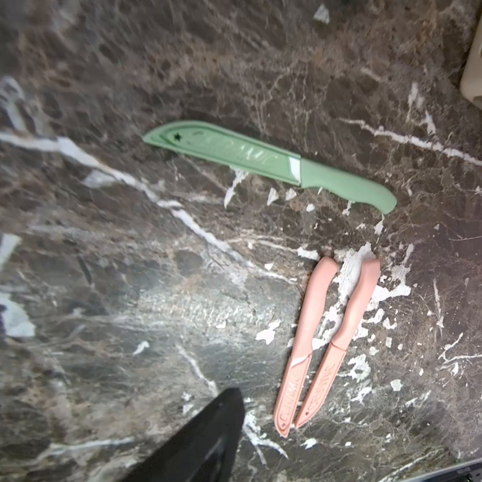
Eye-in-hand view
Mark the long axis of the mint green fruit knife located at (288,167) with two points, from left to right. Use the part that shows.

(145,122) and (396,201)

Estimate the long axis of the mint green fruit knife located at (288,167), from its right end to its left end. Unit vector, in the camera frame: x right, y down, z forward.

x=-0.98, y=-0.16, z=-0.13

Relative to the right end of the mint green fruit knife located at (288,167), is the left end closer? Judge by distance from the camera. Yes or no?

Yes.

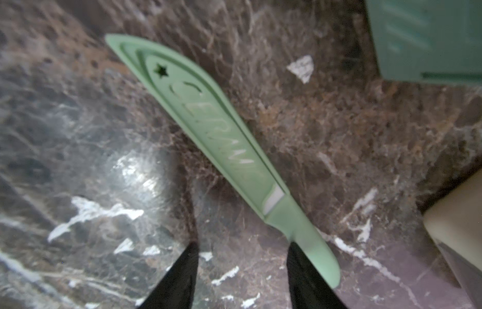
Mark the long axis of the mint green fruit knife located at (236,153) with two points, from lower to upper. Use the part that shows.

(341,281) and (124,18)

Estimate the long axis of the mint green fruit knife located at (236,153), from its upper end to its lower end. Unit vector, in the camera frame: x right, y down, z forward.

x=0.59, y=0.68, z=0.43

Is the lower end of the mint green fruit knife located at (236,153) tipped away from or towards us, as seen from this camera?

Away.

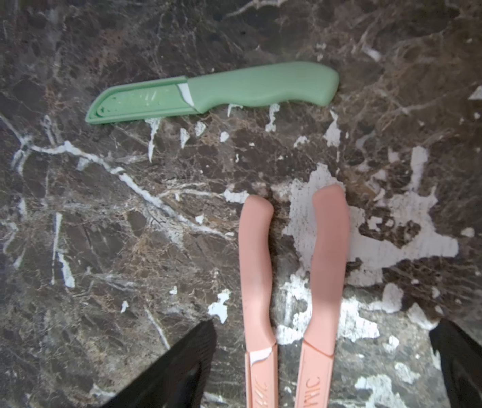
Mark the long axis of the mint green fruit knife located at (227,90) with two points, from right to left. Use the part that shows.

(338,77) and (79,108)

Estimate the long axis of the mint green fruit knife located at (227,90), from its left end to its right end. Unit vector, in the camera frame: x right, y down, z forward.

x=0.83, y=0.02, z=-0.56

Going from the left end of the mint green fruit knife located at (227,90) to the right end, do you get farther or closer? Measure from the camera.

Closer.

